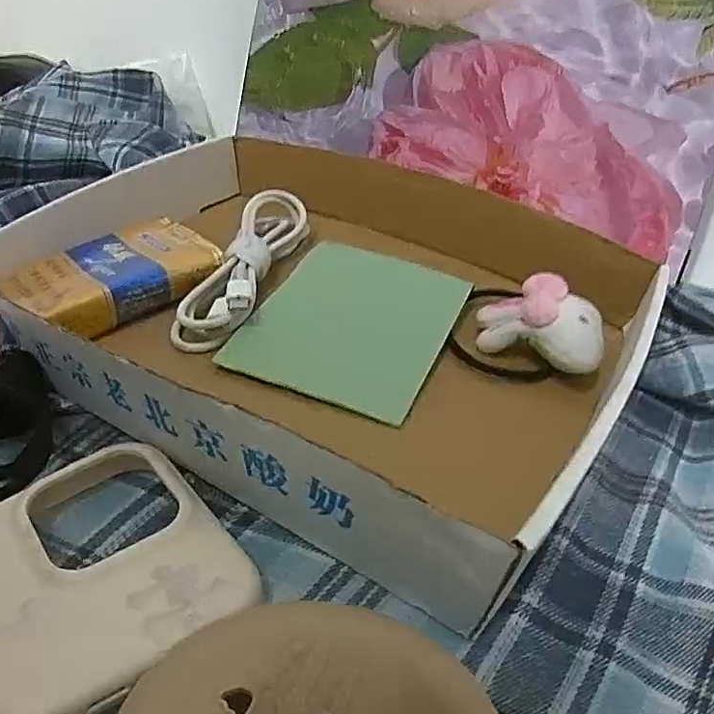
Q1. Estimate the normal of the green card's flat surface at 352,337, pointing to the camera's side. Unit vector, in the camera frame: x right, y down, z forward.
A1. x=0.09, y=-0.73, z=-0.67

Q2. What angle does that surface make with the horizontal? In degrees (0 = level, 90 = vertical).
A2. 9 degrees

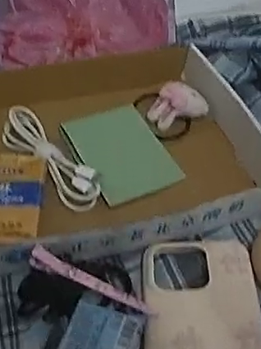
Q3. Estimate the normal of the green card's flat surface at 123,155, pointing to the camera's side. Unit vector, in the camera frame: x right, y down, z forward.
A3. x=0.15, y=-0.63, z=-0.76

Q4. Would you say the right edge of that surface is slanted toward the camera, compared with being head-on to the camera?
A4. no

